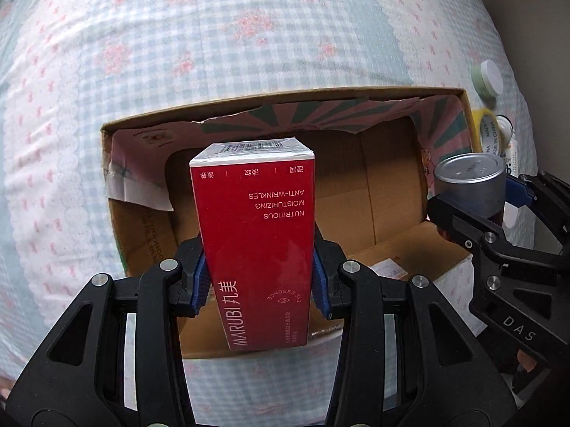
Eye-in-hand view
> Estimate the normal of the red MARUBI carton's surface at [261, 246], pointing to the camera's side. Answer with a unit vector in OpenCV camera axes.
(0.10, 0.40, -0.91)
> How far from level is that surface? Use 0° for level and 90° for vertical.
15 degrees.
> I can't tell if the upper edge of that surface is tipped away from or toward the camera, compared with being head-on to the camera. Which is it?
Toward.
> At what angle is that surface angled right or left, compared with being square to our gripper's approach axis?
0 degrees.
